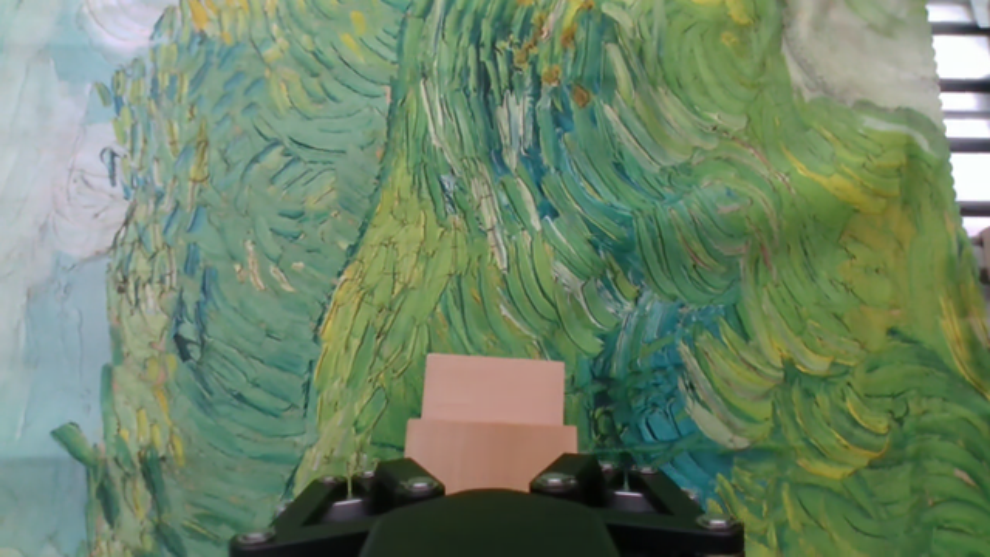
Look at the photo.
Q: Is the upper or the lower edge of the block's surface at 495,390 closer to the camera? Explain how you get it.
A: Normal (right, down, forward): (0.08, -0.34, -0.94)
Result: the lower edge
